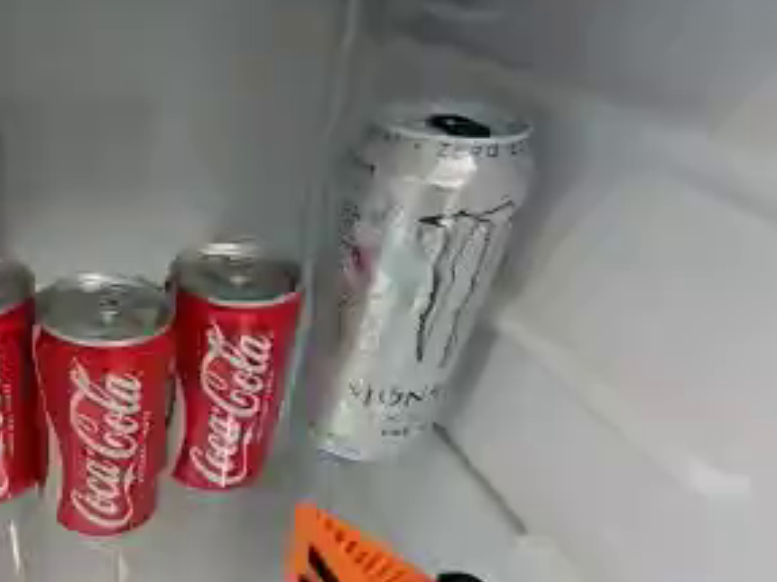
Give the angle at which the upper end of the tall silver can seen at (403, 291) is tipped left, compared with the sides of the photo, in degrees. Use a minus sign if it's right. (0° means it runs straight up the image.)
-18
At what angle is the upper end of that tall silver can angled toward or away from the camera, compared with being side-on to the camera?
25° toward the camera.
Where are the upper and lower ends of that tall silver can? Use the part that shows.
(462, 101) and (349, 459)
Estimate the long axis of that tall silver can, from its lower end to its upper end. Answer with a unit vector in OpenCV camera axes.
(0.22, -0.89, -0.40)
